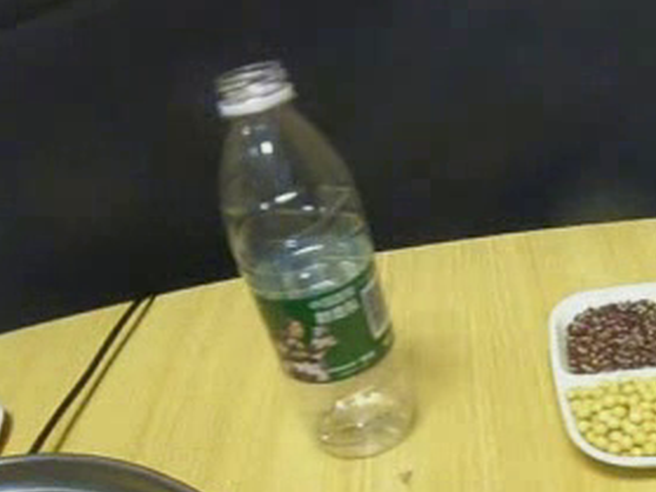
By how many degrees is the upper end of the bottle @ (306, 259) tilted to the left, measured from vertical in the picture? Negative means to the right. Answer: 18
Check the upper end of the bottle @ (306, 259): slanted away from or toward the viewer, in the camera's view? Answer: toward the viewer
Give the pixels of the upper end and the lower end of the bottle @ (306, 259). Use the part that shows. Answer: (245, 65) and (374, 454)
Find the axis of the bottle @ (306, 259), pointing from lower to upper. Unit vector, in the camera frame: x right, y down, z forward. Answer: [-0.26, -0.92, -0.28]
